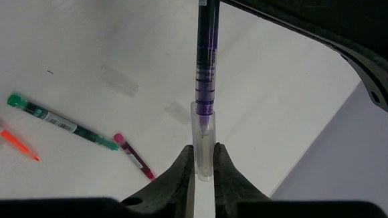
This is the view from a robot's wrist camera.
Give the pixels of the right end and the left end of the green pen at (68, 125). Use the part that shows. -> (118, 148) and (8, 97)
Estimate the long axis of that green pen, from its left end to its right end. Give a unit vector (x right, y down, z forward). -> x=0.50, y=0.45, z=0.74
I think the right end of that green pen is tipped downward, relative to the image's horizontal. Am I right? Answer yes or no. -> yes
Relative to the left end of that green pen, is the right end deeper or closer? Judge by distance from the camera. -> deeper
